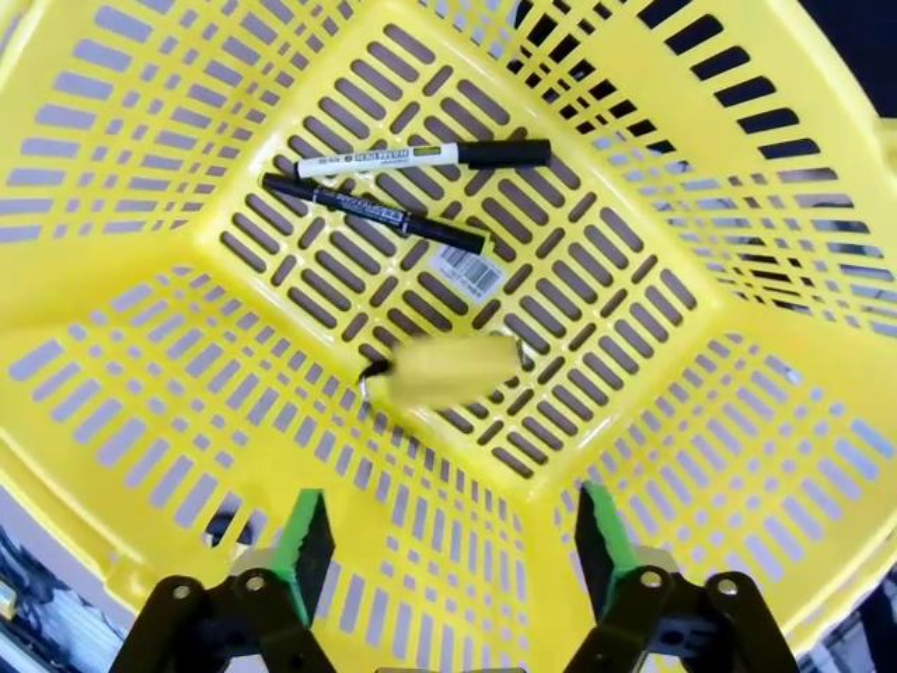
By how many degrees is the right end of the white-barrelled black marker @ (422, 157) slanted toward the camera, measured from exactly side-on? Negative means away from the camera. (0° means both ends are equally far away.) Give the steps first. Ends: right (550, 153); left (295, 169)
Axis, left to right (right, down, forward): x=0.99, y=-0.02, z=-0.11
Result: 9
